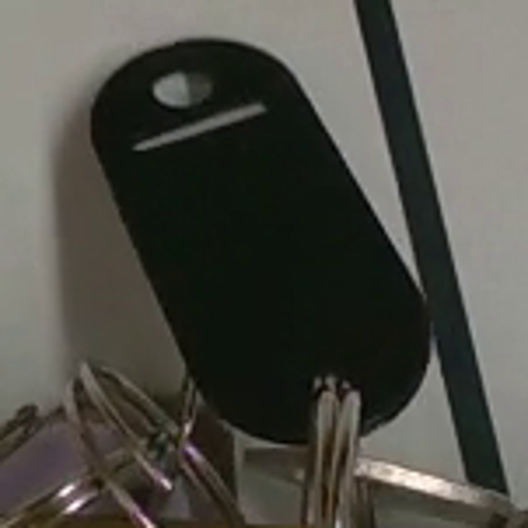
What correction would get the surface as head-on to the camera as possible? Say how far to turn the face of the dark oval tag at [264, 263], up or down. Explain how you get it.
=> Normal (right, down, forward): (-0.08, -0.46, -0.89)
Result: turn it down by 27 degrees
